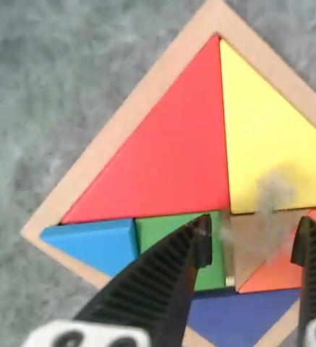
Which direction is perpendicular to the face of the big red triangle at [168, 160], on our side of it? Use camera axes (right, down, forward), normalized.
x=-0.14, y=0.23, z=-0.96

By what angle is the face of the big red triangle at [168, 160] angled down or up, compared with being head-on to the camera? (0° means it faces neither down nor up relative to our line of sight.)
Down by 11 degrees

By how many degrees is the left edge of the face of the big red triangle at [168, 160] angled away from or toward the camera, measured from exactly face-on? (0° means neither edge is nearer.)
Away by 7 degrees

